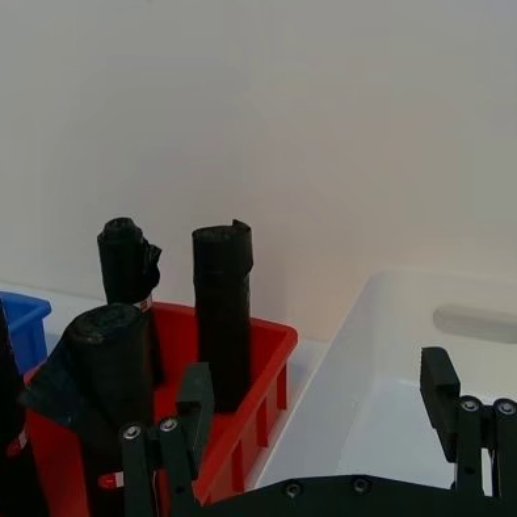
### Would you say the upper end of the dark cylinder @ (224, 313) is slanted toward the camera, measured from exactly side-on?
yes

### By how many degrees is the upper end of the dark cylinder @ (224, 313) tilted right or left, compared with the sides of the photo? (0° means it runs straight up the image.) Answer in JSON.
{"direction": "left", "degrees": 4}

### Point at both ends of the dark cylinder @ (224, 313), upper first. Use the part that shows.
(217, 221) and (231, 411)

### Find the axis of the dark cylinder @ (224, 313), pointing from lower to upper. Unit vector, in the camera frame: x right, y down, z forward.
(-0.05, -0.92, -0.38)

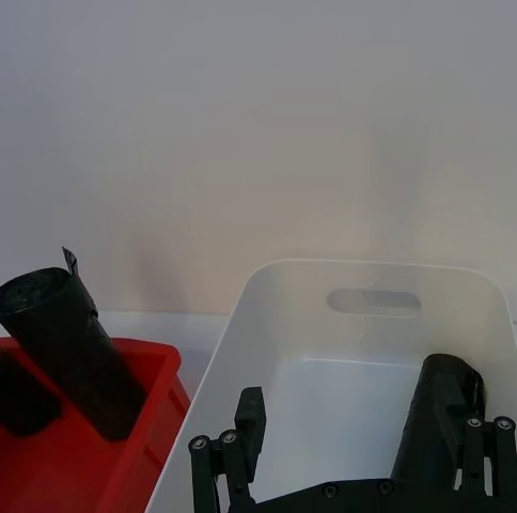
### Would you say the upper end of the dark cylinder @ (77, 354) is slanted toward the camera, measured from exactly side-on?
yes

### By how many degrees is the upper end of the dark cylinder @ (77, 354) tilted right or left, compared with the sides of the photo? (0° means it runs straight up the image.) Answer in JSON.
{"direction": "left", "degrees": 36}

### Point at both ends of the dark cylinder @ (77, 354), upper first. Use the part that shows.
(18, 271) and (133, 431)

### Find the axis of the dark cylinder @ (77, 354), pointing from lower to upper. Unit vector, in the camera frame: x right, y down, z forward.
(-0.17, -0.77, -0.61)

